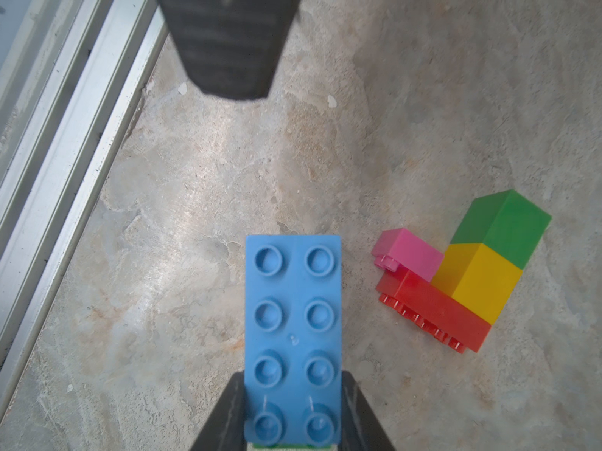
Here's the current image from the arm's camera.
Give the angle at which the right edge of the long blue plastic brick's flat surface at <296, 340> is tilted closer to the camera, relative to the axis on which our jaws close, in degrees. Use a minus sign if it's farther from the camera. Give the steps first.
Normal (right, down, forward): (-0.03, -0.14, -0.99)
Line between the fingertips: (1.00, 0.01, 0.04)
Result: 4
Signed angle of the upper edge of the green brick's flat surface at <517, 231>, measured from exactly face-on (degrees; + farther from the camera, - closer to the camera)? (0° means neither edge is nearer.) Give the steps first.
Normal (right, down, forward): (0.05, -0.02, -1.00)
Result: 0
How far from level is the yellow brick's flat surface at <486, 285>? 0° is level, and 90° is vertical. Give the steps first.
Normal (right, down, forward): (0.05, -0.02, -1.00)
Up: (0.10, -0.08, -0.99)
Result: 5°
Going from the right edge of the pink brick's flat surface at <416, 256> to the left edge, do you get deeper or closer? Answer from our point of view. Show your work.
Normal (right, down, forward): (0.10, -0.12, -0.99)
Result: closer
